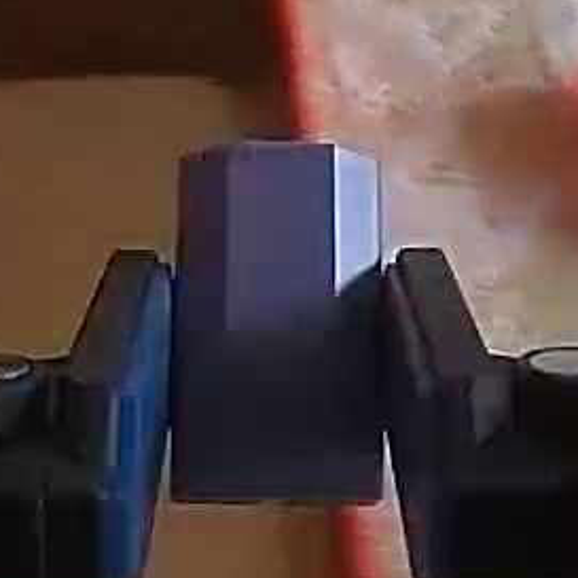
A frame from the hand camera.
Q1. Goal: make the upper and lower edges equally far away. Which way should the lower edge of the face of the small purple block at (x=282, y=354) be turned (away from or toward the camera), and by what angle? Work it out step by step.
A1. Normal (right, down, forward): [0.03, 0.02, -1.00]
Result: Turn it toward the camera by 3°.

